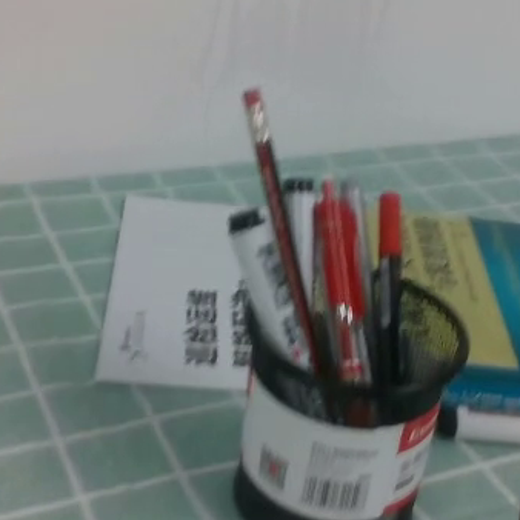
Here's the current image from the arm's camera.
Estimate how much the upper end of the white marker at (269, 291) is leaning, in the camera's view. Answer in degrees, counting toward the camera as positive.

20

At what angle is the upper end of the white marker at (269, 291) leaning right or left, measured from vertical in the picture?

20 deg left

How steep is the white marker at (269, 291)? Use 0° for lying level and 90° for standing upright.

63 deg

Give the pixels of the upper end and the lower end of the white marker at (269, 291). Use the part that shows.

(240, 211) and (298, 371)

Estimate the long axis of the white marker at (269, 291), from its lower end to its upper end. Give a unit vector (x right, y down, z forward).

(-0.32, -0.90, -0.30)

